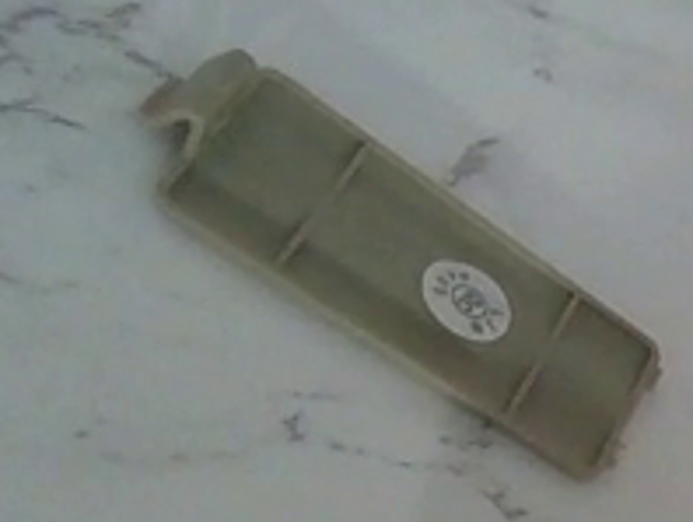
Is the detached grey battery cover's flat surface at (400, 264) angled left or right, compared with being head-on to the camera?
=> Right.
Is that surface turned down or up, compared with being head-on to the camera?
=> Up.
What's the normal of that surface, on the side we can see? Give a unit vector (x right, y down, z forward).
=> x=0.32, y=-0.44, z=-0.84
